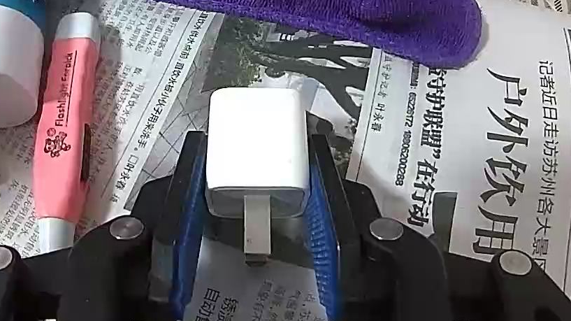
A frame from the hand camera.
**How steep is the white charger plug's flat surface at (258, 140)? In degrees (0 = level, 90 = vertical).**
3 deg

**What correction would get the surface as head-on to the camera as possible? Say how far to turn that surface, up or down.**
turn it 26 deg down

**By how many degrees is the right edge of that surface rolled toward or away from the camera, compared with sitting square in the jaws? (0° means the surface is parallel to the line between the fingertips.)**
2 deg toward the camera

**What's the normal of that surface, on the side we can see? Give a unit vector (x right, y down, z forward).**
(0.02, -0.40, -0.92)

